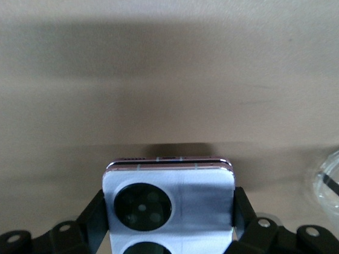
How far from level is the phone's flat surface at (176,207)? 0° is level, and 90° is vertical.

8°

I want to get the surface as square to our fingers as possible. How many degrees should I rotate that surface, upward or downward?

turn it up by 6°

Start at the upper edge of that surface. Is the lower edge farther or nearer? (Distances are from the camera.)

farther

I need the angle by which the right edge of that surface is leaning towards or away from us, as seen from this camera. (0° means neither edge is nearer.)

away by 3°

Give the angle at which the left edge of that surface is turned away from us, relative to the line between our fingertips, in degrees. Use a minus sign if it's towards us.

-4

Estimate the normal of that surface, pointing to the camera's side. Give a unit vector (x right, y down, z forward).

x=0.01, y=0.29, z=-0.96

